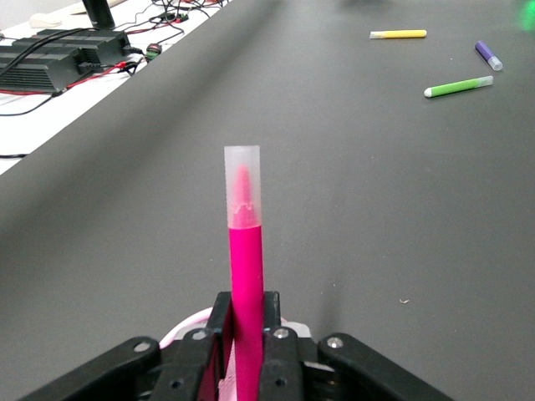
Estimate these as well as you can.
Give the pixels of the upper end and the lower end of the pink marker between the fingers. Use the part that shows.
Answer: x=241, y=146 and x=252, y=400
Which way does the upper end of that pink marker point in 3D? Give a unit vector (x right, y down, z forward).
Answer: (-0.04, -1.00, -0.01)
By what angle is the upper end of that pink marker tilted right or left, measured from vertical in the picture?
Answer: left by 2 degrees
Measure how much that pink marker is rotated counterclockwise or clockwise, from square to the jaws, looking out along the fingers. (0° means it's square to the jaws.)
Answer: counterclockwise by 1 degree
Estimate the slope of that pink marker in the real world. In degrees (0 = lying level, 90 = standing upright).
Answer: 48 degrees
